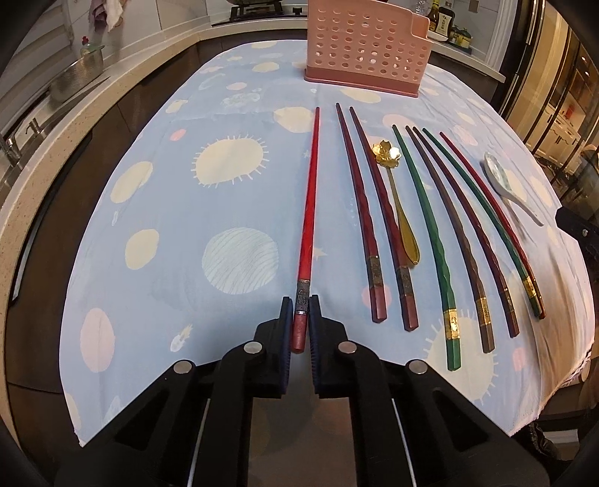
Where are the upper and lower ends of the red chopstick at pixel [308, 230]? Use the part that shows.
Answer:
[317, 107] and [297, 353]
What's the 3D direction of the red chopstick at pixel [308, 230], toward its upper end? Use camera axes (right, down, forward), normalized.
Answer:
(0.09, -0.87, 0.49)
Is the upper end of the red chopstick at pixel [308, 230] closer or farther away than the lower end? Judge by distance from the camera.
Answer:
farther away
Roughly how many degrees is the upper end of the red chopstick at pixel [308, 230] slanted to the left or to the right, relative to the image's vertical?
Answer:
right by 5°
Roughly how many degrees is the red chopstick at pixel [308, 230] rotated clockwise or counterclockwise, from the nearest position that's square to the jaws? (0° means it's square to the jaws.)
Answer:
CW by 7°
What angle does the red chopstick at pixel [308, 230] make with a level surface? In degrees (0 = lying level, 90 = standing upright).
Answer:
0°
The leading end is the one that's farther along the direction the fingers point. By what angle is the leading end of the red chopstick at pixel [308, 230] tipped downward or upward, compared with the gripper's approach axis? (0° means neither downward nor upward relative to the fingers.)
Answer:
up by 45°
